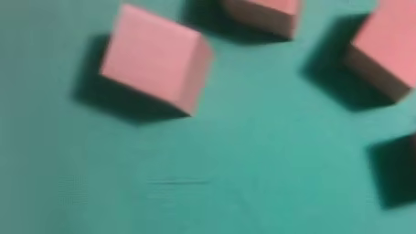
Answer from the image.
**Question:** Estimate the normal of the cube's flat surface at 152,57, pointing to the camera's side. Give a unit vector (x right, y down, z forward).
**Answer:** (-0.14, -0.15, -0.98)

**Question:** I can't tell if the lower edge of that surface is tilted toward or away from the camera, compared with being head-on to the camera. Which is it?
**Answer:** Toward.

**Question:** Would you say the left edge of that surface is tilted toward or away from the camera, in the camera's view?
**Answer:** Away.

